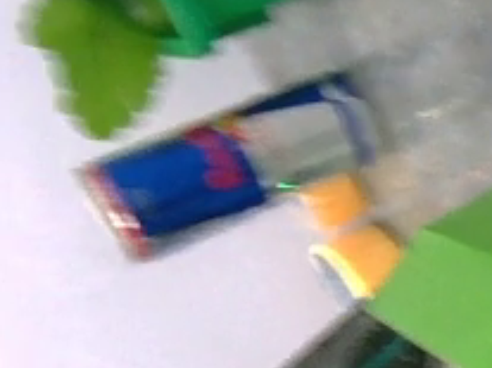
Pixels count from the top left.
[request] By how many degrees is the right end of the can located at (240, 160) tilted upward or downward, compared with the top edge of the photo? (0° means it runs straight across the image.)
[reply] 21° upward
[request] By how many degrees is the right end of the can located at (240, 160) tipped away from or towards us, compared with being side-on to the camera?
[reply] 13° away from us
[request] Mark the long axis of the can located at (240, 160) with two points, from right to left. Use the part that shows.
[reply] (368, 111) and (101, 215)
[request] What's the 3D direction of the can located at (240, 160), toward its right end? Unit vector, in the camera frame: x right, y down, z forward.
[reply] [0.88, -0.42, 0.22]
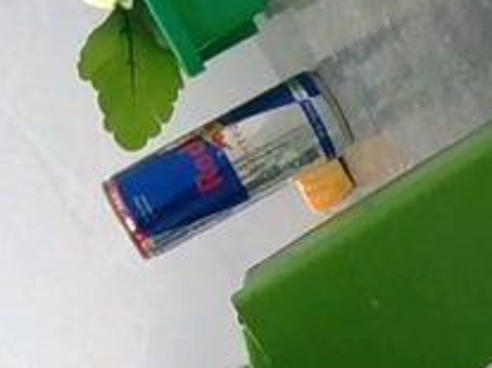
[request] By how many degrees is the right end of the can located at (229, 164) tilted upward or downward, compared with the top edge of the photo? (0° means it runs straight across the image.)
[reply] 28° upward
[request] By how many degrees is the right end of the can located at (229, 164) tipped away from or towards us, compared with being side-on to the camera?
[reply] 2° away from us
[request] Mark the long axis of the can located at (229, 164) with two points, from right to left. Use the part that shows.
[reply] (336, 106) and (120, 222)
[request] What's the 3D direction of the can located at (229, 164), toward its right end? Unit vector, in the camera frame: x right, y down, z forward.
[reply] [0.88, -0.48, 0.04]
